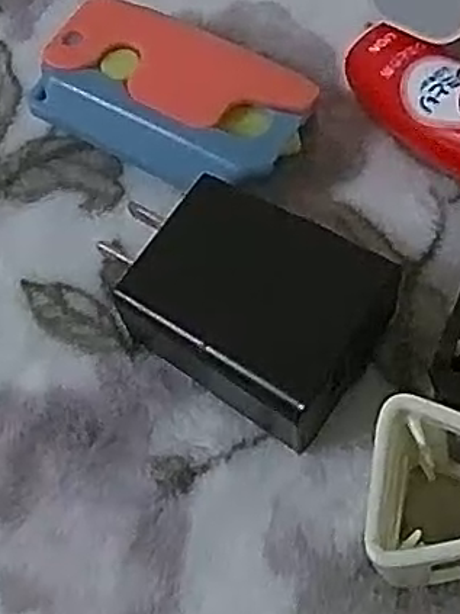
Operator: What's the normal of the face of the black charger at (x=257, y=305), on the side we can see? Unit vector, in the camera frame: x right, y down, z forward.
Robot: [-0.06, -0.40, -0.92]
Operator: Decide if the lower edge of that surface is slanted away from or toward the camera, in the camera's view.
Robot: Toward
